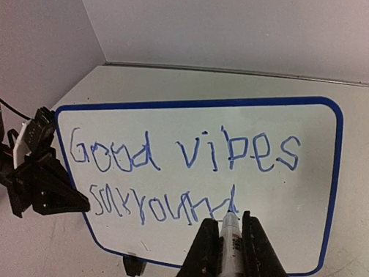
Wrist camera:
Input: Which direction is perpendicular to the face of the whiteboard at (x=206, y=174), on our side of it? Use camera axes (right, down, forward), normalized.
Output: x=-0.35, y=0.35, z=-0.87
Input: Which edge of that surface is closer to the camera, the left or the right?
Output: The right edge.
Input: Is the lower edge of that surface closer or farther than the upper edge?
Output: Farther.
